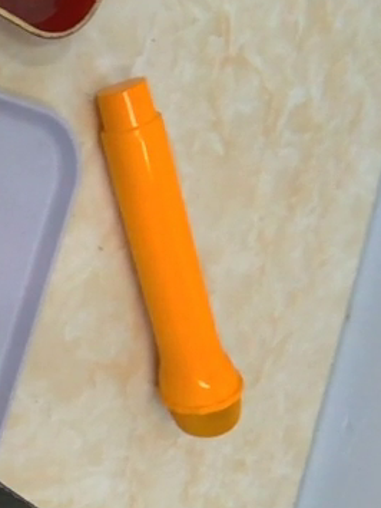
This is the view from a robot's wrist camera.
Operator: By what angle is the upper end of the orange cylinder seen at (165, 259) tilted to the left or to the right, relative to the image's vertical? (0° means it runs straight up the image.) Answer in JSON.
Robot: {"direction": "left", "degrees": 14}
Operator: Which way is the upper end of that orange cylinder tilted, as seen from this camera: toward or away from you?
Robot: toward
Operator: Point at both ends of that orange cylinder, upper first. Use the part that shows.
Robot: (121, 82) and (208, 436)
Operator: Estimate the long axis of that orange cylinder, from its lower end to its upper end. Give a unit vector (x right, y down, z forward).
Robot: (-0.20, -0.88, -0.44)
